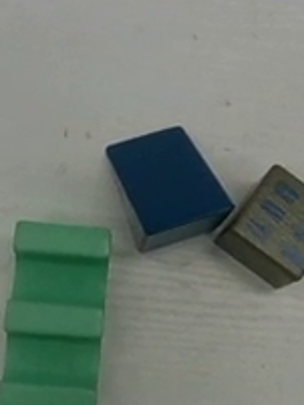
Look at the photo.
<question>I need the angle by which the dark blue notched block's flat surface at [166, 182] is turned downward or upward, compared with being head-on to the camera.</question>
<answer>53 deg up</answer>
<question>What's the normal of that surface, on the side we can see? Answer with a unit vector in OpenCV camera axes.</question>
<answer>(-0.18, -0.77, -0.62)</answer>
